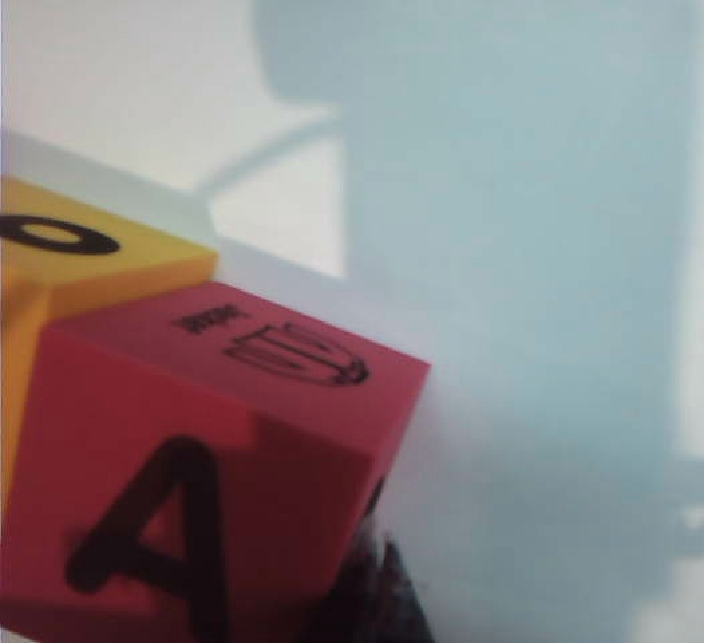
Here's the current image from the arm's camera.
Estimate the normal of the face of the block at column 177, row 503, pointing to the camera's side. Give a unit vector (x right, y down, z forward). [-0.23, 0.15, -0.96]
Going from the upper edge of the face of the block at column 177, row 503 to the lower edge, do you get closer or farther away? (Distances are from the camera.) farther away
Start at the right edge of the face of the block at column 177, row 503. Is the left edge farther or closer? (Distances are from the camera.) farther
